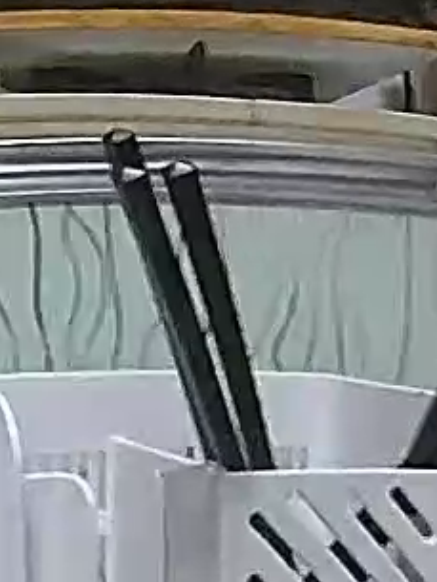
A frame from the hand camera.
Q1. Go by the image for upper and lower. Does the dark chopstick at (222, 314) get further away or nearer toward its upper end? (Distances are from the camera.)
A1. nearer

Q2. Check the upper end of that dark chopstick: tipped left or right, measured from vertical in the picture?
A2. left

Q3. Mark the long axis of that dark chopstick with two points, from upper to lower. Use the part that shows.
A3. (177, 161) and (261, 470)

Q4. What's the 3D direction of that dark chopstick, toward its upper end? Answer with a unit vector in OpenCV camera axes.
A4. (-0.20, -0.85, -0.49)

